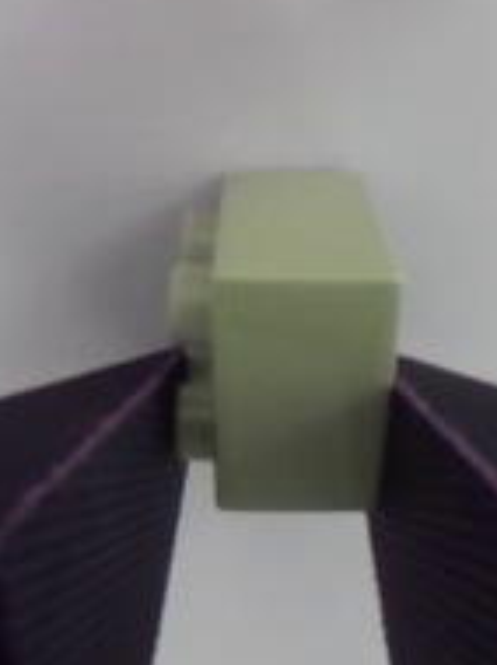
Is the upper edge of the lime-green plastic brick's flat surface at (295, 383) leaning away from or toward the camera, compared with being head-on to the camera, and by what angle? 34 deg toward the camera
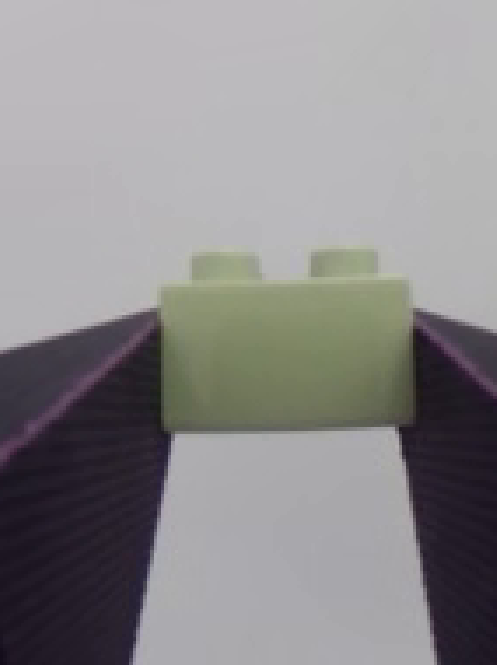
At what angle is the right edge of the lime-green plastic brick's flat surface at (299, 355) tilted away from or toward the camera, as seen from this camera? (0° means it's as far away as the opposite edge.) 3 deg toward the camera
